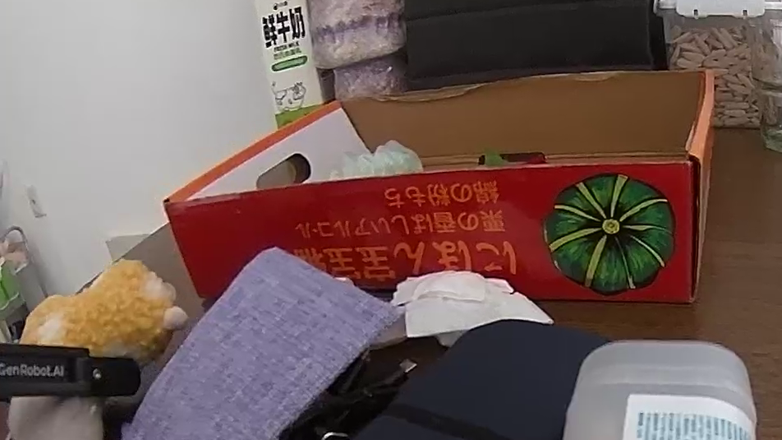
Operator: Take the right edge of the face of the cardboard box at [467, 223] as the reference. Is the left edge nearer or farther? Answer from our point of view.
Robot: farther
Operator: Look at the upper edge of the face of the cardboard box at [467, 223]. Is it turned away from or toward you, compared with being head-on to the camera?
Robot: toward
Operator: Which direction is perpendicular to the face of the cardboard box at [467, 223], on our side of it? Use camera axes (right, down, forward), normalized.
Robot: x=-0.44, y=0.45, z=-0.77
